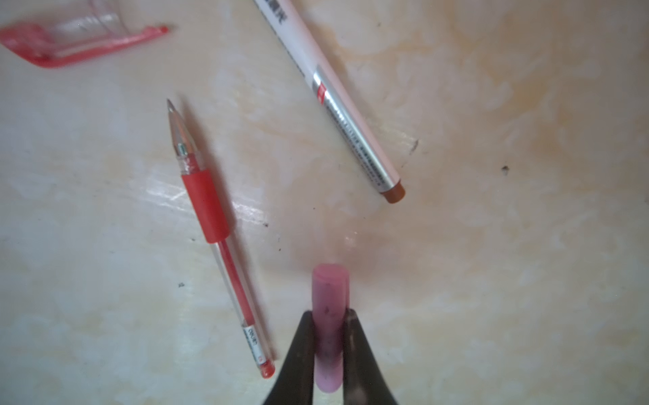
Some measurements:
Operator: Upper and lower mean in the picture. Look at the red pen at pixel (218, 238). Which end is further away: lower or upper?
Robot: lower
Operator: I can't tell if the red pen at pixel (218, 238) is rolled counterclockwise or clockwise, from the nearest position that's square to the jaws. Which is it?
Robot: counterclockwise
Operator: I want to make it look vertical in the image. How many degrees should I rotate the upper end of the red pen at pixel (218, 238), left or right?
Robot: turn it 20° right
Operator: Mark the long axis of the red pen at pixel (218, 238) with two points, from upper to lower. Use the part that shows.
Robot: (168, 99) and (270, 377)
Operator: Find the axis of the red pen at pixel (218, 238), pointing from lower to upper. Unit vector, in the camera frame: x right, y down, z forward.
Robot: x=-0.17, y=-0.91, z=-0.38
